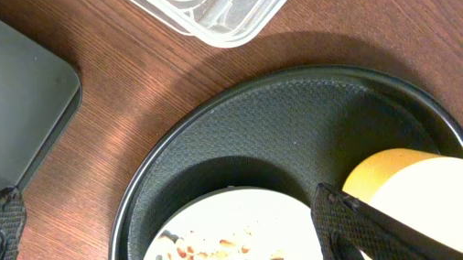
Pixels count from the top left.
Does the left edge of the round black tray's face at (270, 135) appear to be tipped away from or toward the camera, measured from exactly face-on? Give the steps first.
Normal (right, down, forward): [0.28, 0.33, -0.90]
Result: Toward
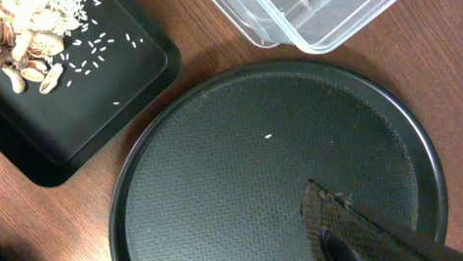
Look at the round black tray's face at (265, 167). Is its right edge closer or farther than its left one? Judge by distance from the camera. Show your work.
Normal (right, down, forward): [0.27, 0.26, -0.93]
Result: Farther
